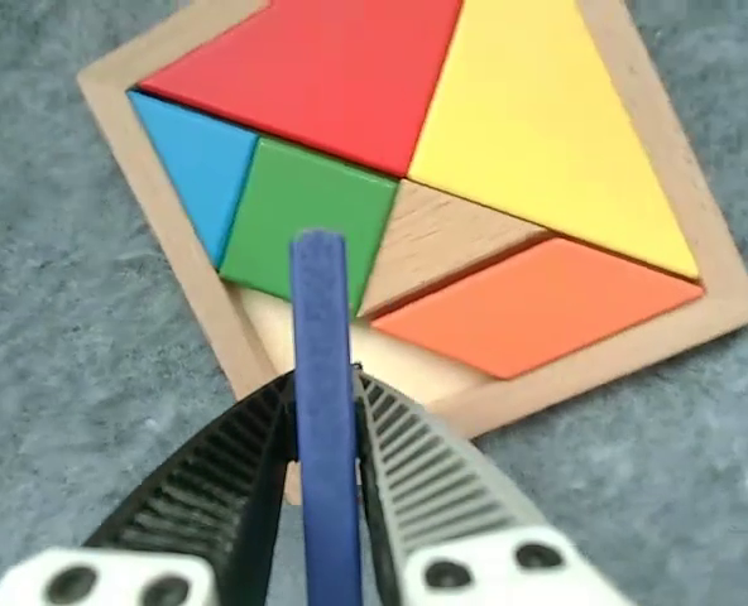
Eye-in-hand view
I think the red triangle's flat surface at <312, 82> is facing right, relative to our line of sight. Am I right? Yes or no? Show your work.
Normal (right, down, forward): (-0.08, 0.11, -0.99)
Result: no

